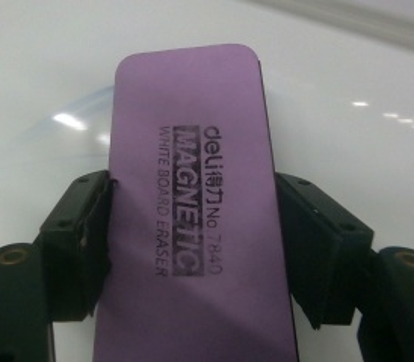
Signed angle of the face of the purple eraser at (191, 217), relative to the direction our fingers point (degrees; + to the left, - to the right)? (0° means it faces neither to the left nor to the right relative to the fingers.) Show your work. Normal (right, down, forward): (0.00, -0.32, -0.95)
Fingers: (-0.15, -0.31, 0.94)
Result: 11
